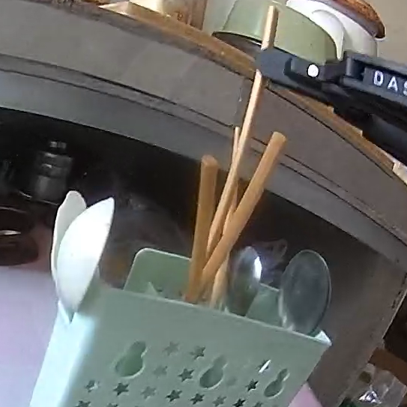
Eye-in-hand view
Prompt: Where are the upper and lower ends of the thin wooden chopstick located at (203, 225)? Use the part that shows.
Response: (210, 155) and (191, 295)

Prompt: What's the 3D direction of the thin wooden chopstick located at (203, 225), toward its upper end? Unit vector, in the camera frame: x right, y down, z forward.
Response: [0.13, -0.74, -0.66]

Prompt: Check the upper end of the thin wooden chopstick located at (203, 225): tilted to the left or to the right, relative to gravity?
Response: left

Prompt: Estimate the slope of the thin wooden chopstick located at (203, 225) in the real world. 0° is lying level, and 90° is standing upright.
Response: 57°

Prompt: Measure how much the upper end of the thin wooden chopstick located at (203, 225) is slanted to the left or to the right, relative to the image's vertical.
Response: 8° right

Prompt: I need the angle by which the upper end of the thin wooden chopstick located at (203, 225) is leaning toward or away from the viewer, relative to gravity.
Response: 32° toward

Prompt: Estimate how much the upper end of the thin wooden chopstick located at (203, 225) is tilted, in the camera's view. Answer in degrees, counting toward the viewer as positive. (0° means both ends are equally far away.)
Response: 45

